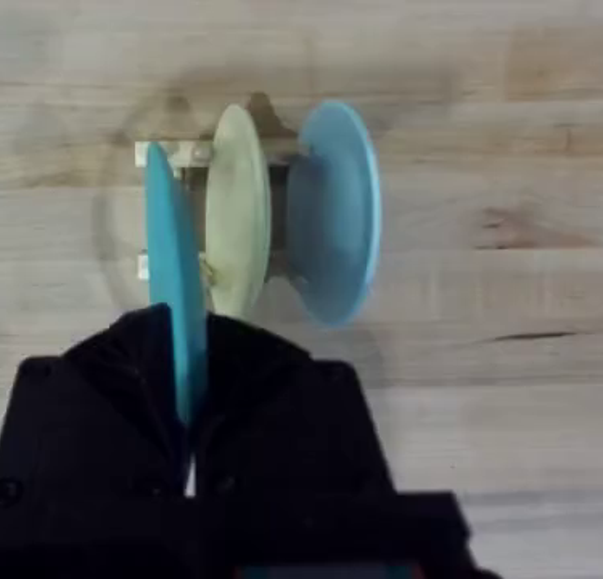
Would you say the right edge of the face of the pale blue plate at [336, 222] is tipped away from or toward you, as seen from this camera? Toward me
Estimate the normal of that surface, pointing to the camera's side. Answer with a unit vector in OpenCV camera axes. (-0.94, 0.03, -0.35)
